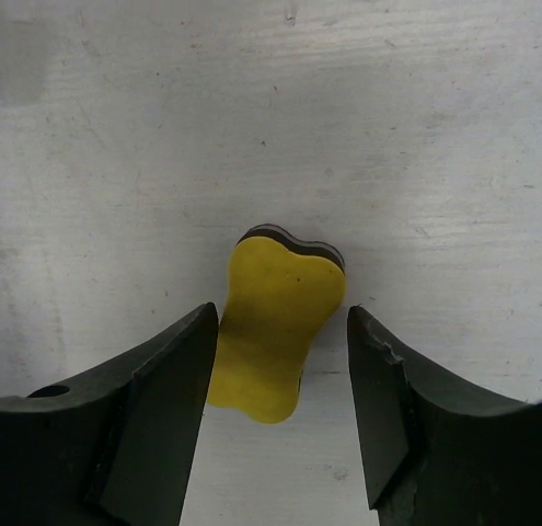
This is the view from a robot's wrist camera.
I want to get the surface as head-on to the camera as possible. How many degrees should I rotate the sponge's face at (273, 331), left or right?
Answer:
Turn it right by 15 degrees.
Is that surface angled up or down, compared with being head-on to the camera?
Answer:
Down.
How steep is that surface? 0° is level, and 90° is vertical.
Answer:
6 degrees.
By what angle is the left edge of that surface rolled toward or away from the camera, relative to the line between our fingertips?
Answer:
Away from the camera by 10 degrees.
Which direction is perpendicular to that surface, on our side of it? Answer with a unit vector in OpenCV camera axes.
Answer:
[-0.23, 0.32, -0.92]
